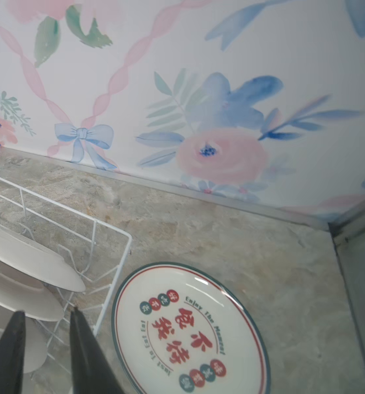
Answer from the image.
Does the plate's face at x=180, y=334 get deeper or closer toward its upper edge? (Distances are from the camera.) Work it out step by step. Normal (right, down, forward): (0.29, -0.59, -0.76)
Result: Deeper
